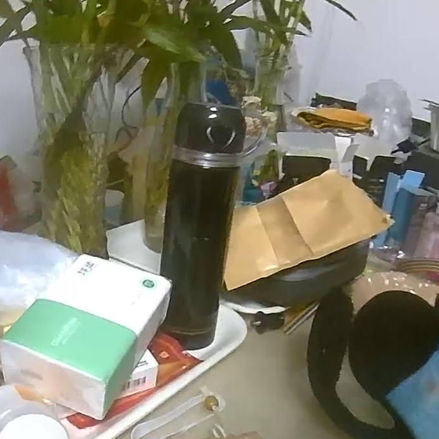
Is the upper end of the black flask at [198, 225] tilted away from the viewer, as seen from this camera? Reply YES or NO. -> NO
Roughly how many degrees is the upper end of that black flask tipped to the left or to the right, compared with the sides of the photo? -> 6 deg right.
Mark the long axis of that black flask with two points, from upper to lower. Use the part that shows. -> [210, 103] and [185, 350]
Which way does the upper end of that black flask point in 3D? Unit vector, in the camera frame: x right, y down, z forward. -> (0.12, -0.95, -0.29)
